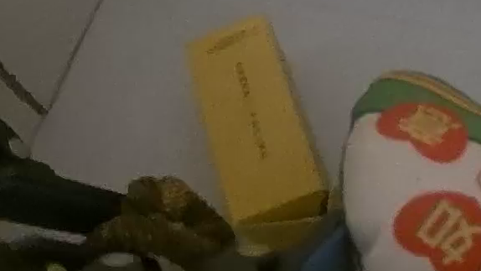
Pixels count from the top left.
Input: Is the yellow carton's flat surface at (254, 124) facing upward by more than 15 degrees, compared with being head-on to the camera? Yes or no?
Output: Yes.
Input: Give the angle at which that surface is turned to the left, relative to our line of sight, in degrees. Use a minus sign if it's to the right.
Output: 19
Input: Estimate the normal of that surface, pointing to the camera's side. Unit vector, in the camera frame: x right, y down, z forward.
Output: [-0.32, -0.38, -0.87]
